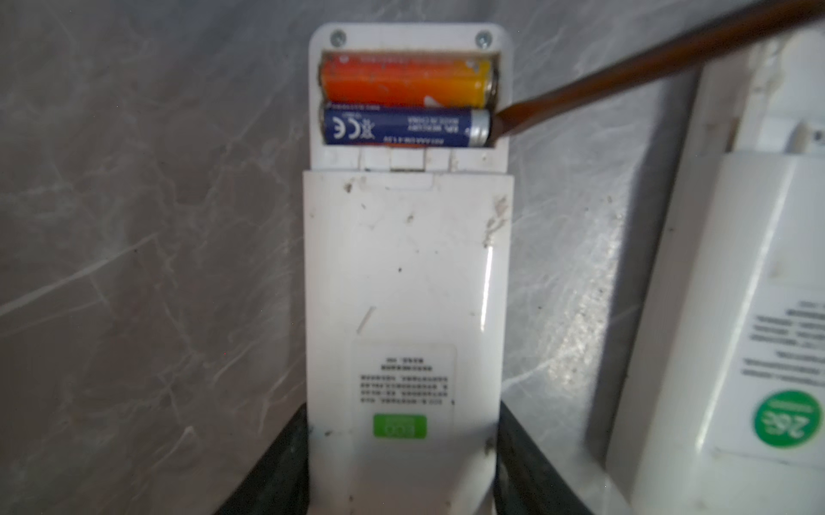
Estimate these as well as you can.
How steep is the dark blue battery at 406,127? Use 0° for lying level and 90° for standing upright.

4 deg

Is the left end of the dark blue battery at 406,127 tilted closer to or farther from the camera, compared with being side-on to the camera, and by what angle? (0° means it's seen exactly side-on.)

2 deg farther

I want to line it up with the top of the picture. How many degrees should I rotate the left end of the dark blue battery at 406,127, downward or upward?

turn it 1 deg down

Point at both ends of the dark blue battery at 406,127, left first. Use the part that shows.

323,125 and 489,128

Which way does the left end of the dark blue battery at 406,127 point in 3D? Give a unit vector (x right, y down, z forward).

(-1.00, -0.03, 0.00)

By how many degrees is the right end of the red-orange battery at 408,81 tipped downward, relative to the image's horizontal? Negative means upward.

4

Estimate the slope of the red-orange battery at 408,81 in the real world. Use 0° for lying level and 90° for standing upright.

4 deg

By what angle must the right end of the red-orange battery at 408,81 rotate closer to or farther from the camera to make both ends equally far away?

turn it 3 deg farther from the camera

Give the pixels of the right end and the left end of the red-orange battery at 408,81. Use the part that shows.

496,87 and 319,76

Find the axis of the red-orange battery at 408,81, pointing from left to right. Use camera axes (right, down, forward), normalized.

(1.00, 0.07, 0.00)

